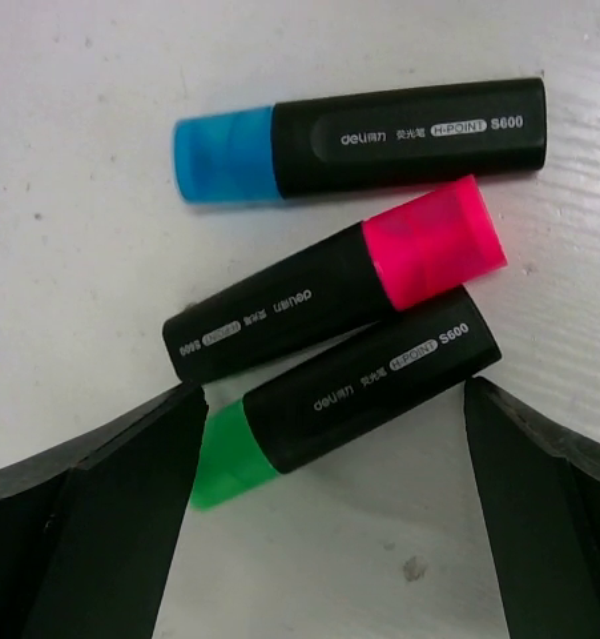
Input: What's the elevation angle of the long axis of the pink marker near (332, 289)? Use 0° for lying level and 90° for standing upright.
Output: 1°
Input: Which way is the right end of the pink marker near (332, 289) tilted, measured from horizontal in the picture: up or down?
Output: up
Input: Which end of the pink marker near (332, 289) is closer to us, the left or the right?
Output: right
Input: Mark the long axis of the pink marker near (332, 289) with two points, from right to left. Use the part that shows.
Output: (492, 220) and (171, 359)
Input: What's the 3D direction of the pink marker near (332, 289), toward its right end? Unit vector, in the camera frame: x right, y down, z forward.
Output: [0.85, -0.36, -0.37]
